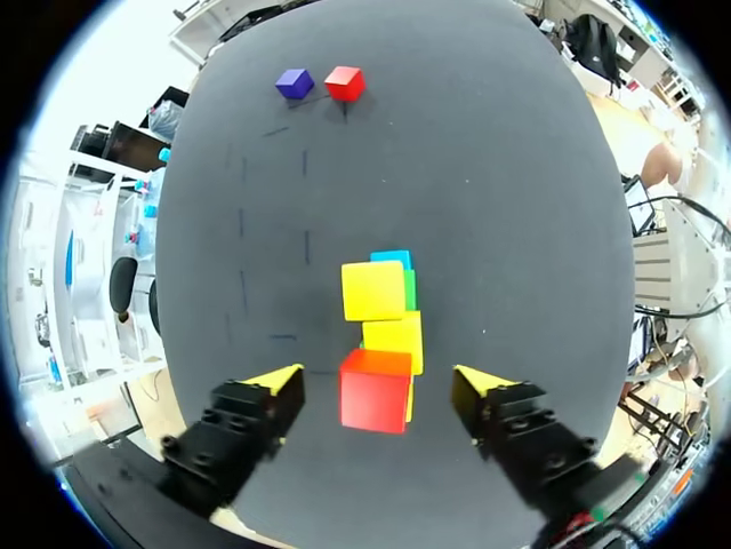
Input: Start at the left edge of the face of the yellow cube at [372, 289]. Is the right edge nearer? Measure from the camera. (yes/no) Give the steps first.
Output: Normal (right, down, forward): x=-0.20, y=0.02, z=-0.98
Result: yes
